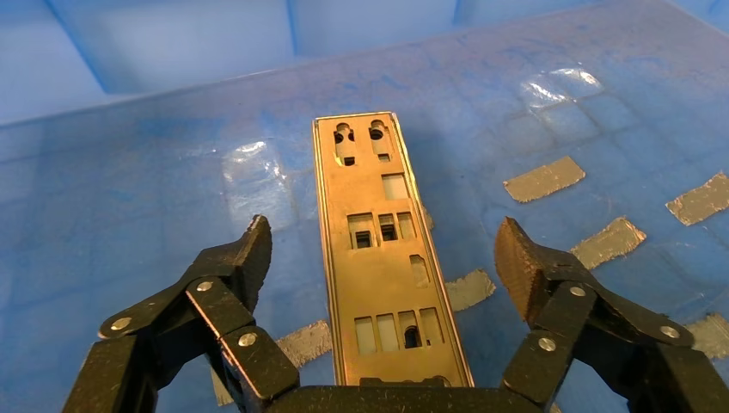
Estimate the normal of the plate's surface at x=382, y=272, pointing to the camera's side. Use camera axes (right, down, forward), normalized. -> (-0.03, -0.57, -0.82)
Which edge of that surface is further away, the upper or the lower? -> Upper
